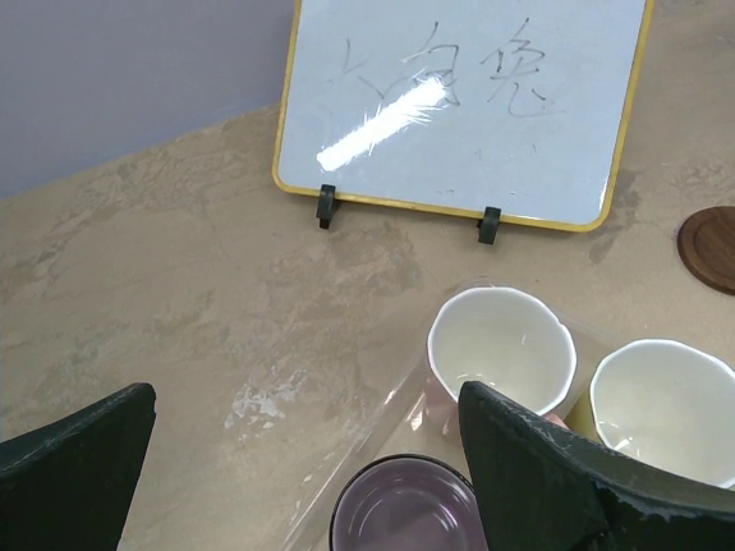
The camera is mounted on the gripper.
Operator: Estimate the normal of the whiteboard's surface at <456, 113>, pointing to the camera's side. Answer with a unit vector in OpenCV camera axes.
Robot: (-0.16, 0.01, -0.99)
